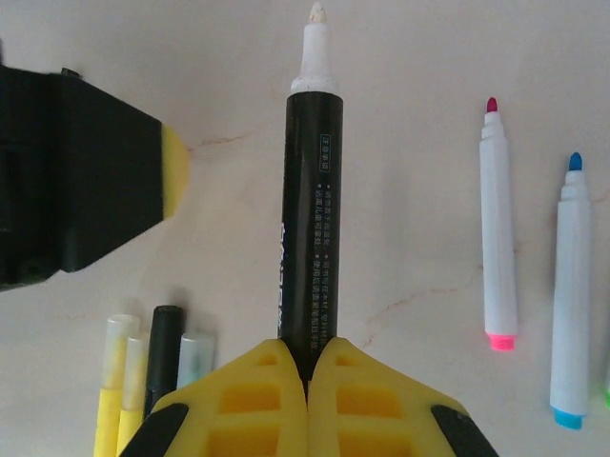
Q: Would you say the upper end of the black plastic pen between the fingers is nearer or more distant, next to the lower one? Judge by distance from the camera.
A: More distant
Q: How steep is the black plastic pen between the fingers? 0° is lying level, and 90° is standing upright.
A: 2 deg
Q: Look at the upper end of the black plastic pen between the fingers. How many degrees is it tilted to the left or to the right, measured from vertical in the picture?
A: 1 deg right
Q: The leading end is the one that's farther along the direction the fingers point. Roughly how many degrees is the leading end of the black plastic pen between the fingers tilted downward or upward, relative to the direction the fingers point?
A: 59 deg up
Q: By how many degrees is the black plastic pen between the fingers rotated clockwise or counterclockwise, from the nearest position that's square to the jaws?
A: 1 deg CW
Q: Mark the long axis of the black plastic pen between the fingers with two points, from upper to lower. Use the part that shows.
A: x=317, y=3 and x=307, y=392
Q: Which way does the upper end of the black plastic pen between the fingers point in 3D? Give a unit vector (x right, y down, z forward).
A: [0.03, -1.00, 0.07]
